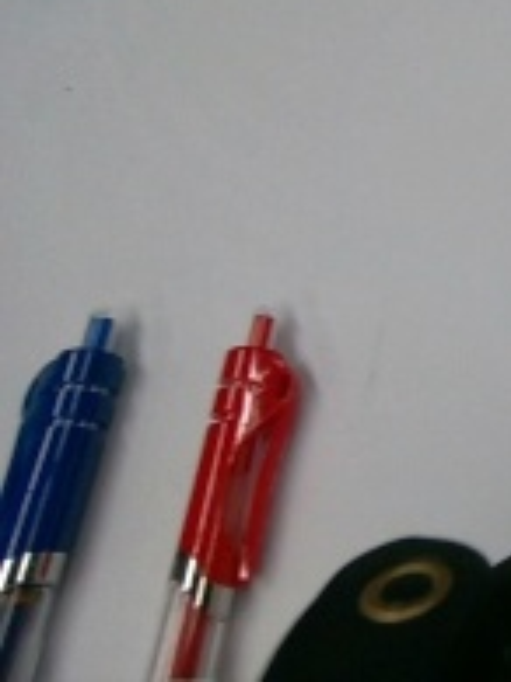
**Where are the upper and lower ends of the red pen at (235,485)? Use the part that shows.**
(276,317) and (186,678)

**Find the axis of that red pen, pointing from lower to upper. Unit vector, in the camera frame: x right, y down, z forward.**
[0.18, -0.94, 0.29]

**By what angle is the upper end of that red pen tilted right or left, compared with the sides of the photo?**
Right by 14°.

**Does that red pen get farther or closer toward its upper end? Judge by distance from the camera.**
Farther.

